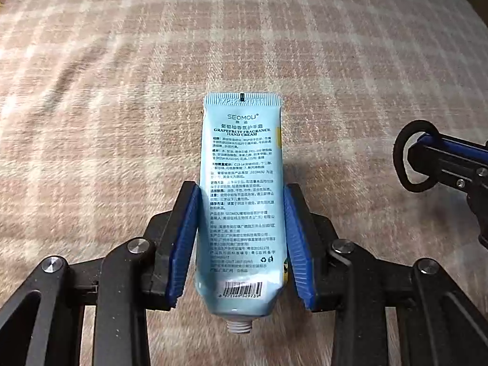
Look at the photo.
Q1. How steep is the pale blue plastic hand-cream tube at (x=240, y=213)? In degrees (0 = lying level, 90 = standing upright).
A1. 1°

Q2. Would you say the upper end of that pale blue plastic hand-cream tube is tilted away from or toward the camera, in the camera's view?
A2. Away

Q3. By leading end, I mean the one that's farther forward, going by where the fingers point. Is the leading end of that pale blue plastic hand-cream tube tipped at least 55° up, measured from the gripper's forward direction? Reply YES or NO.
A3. NO

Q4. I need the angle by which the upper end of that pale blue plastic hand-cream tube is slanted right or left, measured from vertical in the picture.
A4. 0°

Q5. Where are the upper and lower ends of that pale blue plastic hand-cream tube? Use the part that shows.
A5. (x=241, y=92) and (x=240, y=332)

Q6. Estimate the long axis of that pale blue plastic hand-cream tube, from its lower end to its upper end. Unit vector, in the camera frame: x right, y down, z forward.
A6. (0.00, -0.95, 0.31)

